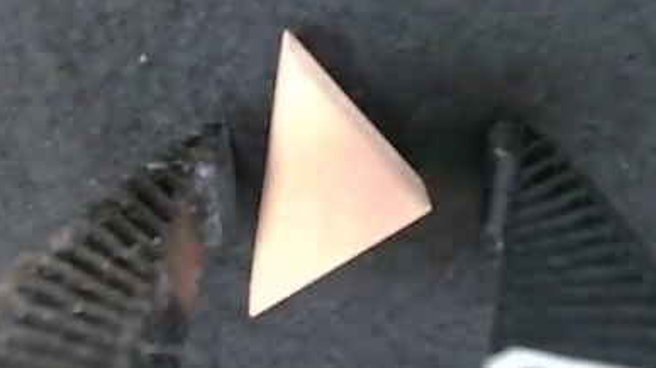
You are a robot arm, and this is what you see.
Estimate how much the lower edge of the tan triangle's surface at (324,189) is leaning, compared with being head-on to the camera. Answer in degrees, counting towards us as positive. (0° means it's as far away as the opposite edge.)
-29
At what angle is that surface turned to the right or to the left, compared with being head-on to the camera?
4 degrees left
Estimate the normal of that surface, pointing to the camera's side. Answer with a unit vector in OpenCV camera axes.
x=-0.06, y=0.48, z=-0.88
